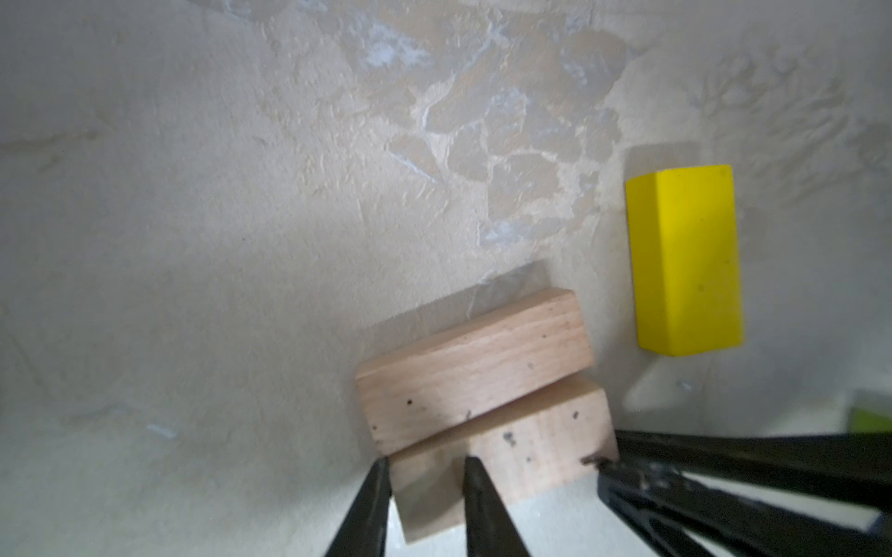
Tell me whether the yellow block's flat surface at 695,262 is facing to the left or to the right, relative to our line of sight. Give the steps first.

Normal (right, down, forward): (0.17, 0.05, -0.99)
Result: right

